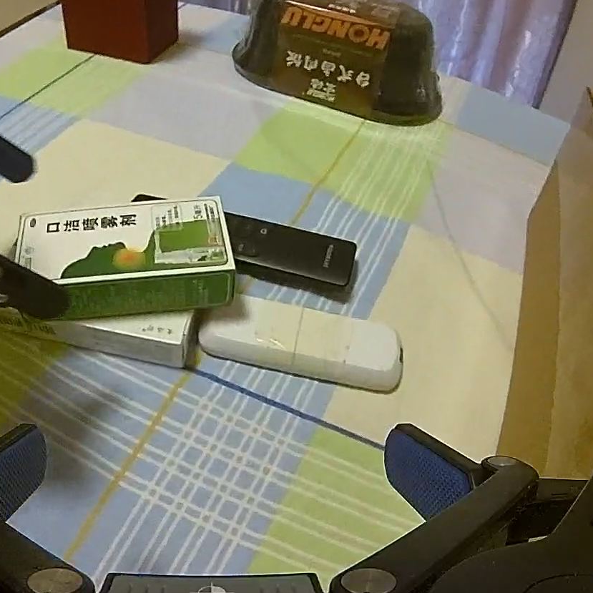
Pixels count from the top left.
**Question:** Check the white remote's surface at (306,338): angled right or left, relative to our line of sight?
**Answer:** Right.

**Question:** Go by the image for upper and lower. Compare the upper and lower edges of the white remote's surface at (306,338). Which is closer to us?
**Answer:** The lower edge.

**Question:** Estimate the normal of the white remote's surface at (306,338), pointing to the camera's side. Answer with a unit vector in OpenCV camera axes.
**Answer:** x=0.13, y=-0.60, z=-0.79

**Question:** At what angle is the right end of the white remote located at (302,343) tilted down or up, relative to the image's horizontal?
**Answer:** Down by 12°.

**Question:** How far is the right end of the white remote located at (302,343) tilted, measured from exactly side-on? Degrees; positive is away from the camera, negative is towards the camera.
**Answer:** 2

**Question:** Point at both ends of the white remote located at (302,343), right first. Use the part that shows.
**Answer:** (403,364) and (201,321)

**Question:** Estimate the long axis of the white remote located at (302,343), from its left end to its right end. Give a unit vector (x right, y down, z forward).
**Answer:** x=0.98, y=0.21, z=0.00

